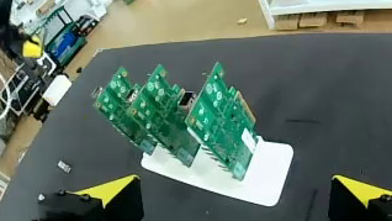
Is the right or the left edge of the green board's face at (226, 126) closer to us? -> left
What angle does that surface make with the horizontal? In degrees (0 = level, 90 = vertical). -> 88 degrees
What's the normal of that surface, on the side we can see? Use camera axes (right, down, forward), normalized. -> [0.77, 0.11, -0.63]
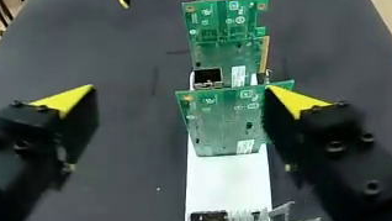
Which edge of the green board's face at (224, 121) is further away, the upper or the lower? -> lower
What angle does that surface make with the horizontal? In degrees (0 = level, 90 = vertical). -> 89 degrees
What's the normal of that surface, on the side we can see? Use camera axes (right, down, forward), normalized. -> [0.01, 0.89, -0.46]
